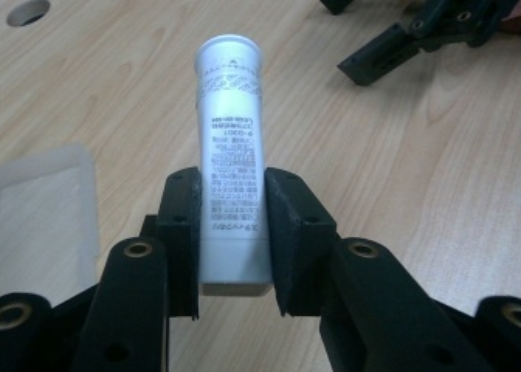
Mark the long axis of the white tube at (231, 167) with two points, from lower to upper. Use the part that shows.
(235, 295) and (227, 34)
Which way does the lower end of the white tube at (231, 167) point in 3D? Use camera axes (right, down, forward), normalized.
[0.06, 0.93, -0.36]
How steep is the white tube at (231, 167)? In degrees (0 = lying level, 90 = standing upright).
10°.
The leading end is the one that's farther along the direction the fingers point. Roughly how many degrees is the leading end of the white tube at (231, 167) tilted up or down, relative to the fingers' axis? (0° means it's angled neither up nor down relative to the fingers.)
Up by 51°.
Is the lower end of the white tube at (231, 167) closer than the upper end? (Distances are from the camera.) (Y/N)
Y
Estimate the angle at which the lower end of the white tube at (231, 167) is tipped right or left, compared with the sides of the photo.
Right by 2°.
